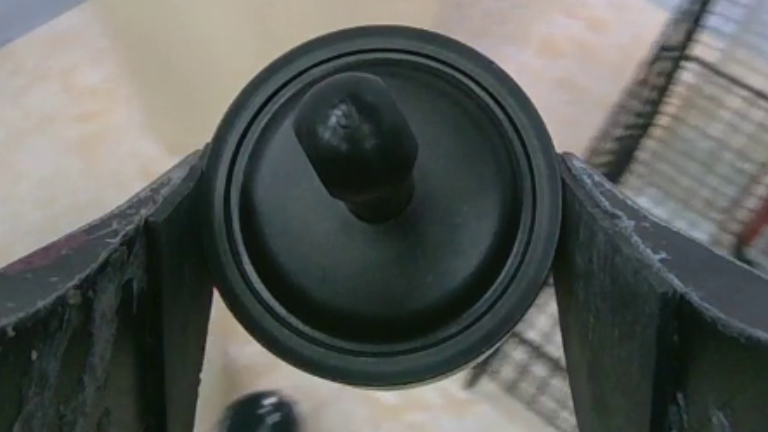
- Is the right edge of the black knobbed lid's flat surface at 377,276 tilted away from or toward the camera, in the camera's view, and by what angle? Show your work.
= Normal (right, down, forward): [-0.02, -0.10, -0.99]
Result: Toward the camera by 2 deg.
